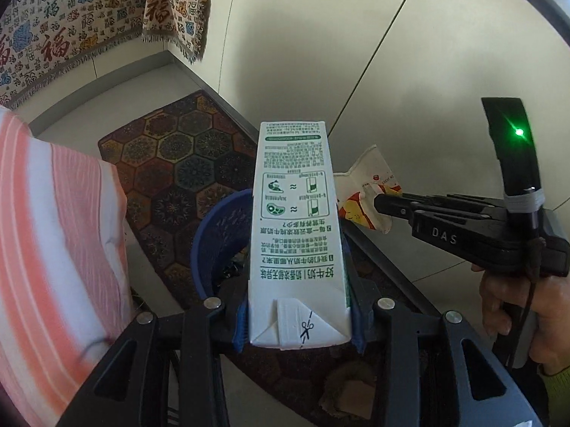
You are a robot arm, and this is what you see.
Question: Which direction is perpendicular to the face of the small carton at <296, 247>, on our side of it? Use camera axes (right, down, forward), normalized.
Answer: (-0.01, -0.48, -0.88)

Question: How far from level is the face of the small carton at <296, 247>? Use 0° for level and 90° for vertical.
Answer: 14 degrees

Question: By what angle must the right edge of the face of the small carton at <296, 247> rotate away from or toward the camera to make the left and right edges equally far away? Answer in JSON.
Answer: {"turn": "toward", "degrees": 2}

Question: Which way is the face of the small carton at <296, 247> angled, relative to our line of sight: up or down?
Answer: up

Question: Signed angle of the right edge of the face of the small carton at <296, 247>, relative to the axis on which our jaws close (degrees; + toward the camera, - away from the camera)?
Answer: -2

